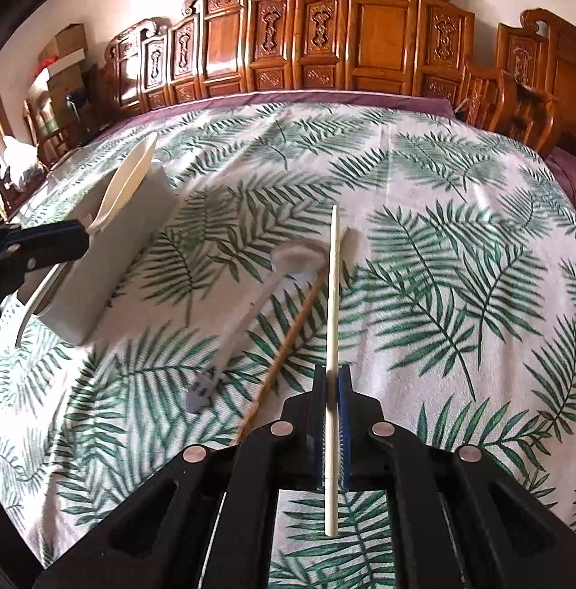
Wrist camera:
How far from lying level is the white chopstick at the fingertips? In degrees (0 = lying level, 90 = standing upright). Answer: 0°.
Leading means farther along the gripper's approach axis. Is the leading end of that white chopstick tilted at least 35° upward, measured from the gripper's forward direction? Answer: Yep.
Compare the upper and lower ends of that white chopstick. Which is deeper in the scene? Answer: Upper.
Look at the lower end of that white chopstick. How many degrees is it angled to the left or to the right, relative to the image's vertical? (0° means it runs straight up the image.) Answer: 1° left.
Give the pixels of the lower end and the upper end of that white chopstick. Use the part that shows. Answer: (330, 536) and (334, 205)
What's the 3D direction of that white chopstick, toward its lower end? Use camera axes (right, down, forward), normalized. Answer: x=-0.10, y=0.83, z=-0.56
